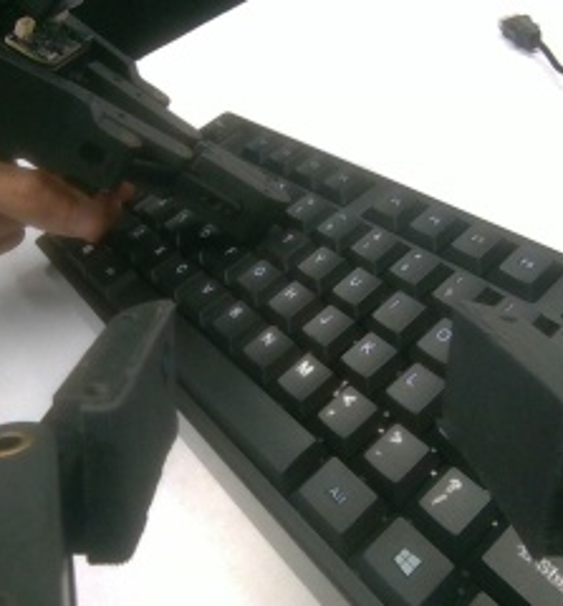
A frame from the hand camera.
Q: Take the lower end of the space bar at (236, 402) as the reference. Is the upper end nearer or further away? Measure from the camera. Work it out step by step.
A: Ends: upper (168, 332); lower (305, 475)
Axis, lower to upper (right, down, forward): x=-0.61, y=-0.47, z=0.64
Result: Further away
